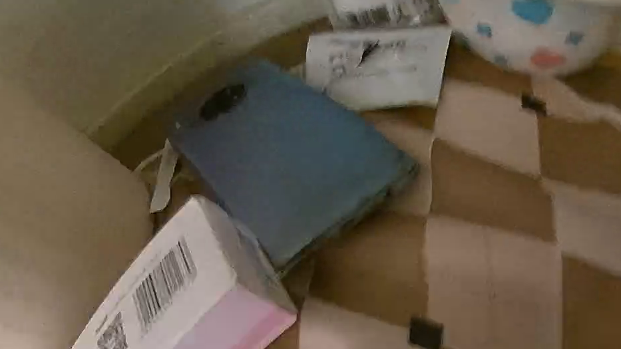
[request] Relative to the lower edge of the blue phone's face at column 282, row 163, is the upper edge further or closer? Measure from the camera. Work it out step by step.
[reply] Normal (right, down, forward): x=-0.36, y=-0.61, z=-0.71
Result: Further
